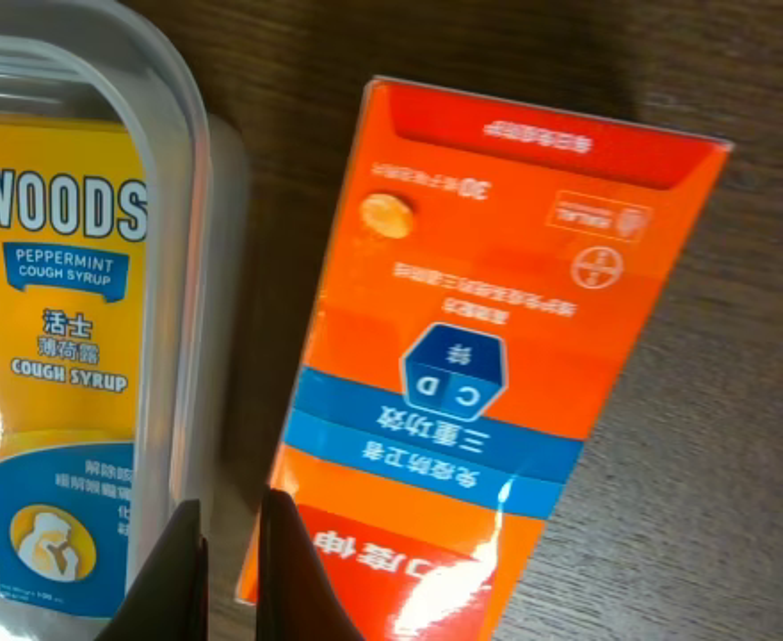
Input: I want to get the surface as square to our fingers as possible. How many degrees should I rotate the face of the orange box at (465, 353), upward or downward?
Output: turn it 7 degrees down
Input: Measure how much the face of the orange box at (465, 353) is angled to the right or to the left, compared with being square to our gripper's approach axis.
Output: 14 degrees left
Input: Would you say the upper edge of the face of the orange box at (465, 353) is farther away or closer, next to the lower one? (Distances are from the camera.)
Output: closer
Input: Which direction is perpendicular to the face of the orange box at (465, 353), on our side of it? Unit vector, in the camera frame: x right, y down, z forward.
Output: (0.04, 0.30, -0.95)
